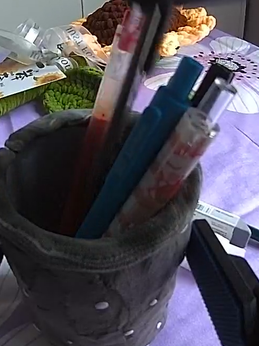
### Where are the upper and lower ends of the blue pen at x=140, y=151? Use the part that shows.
x=197, y=61 and x=81, y=240

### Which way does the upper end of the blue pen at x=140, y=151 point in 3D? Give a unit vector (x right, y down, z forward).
[0.47, -0.71, -0.53]

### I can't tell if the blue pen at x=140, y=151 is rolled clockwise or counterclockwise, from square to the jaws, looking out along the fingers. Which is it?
clockwise

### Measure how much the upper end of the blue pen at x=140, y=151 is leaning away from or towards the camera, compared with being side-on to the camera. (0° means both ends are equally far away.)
32° towards the camera

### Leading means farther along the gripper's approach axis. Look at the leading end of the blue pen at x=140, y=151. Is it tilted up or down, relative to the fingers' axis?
down

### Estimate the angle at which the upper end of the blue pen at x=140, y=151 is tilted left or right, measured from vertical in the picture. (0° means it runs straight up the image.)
33° right

